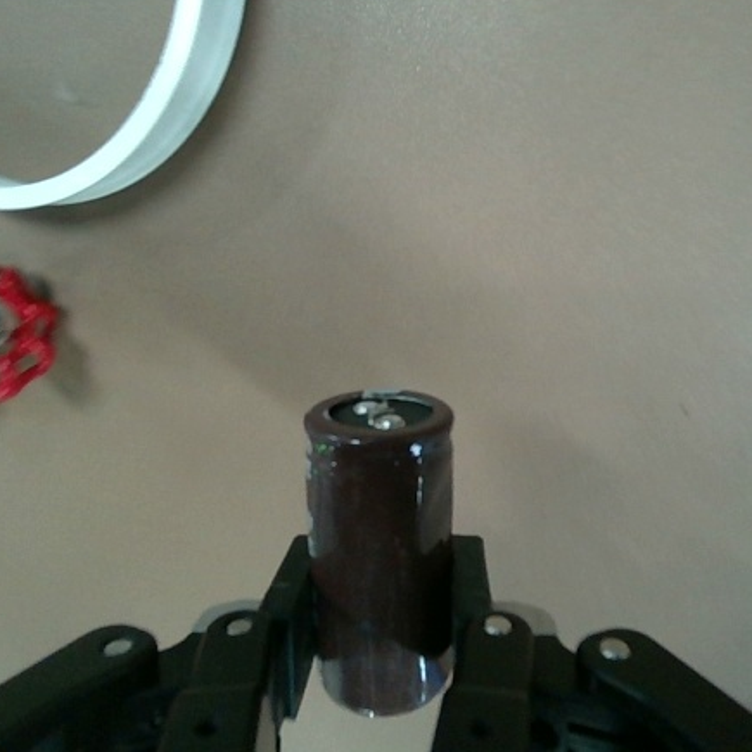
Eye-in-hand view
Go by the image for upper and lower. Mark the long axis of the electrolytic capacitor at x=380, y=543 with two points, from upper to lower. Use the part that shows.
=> x=380, y=391 and x=380, y=716
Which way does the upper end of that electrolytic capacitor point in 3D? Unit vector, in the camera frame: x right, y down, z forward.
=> [0.00, -0.96, -0.27]
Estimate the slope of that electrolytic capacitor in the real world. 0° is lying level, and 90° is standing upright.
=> 3 deg
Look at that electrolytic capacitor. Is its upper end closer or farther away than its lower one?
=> Closer
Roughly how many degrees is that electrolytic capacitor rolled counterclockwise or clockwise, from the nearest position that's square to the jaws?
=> 2 deg CW
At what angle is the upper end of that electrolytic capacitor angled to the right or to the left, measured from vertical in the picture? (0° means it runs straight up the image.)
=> 0 deg
